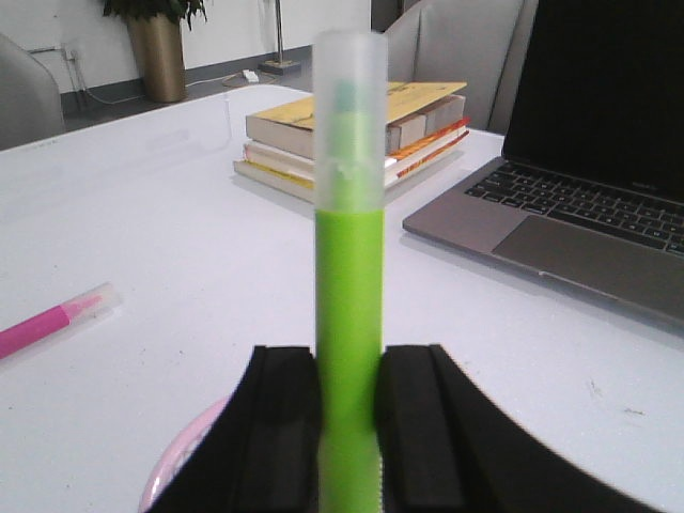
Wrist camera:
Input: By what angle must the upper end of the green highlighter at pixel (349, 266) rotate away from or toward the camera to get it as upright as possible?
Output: Turn it toward the camera by 20 degrees
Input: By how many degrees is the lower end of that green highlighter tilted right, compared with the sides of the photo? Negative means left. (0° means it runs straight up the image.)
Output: -1
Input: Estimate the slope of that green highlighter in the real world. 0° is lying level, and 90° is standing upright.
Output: 70 degrees
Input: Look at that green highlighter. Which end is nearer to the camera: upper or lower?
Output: Upper
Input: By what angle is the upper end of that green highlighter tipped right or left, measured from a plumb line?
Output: 0 degrees
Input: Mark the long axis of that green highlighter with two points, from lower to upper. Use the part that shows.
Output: (347, 512) and (352, 31)
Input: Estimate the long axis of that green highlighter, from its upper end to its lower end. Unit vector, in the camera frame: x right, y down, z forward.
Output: (-0.01, 0.97, 0.22)
